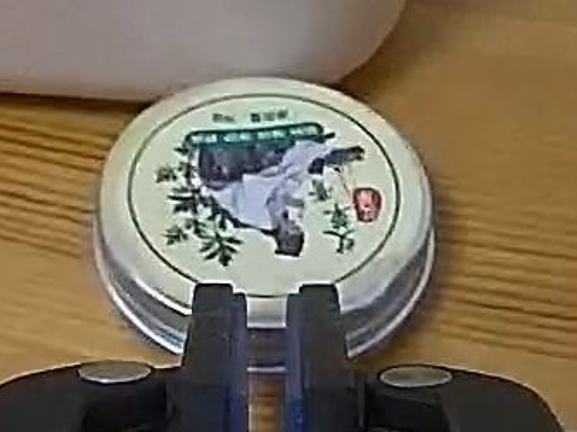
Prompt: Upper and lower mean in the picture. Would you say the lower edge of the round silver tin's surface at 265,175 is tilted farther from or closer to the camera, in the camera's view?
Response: closer

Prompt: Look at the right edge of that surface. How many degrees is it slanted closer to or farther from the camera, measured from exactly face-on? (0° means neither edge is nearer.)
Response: 0°

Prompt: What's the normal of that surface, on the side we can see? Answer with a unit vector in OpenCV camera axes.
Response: [0.01, -0.83, -0.56]

